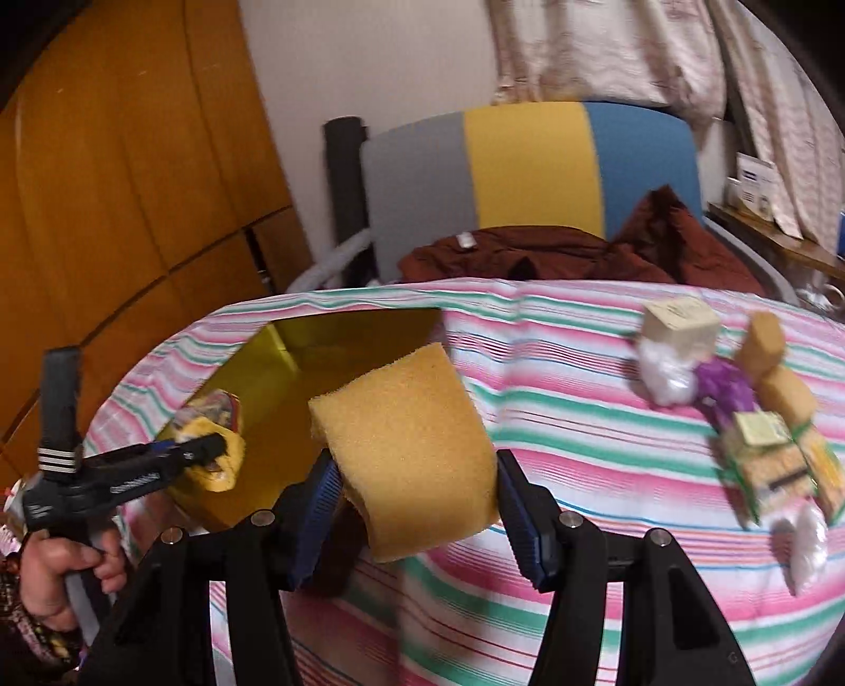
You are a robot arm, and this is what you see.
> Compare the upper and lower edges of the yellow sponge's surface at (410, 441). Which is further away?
the upper edge
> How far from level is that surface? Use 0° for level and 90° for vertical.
33 deg
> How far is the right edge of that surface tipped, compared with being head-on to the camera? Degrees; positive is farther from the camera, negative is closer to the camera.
3
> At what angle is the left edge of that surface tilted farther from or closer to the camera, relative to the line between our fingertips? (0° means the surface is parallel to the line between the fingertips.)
closer to the camera by 3 deg
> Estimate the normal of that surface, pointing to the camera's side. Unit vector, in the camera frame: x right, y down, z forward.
(0.08, -0.48, -0.88)
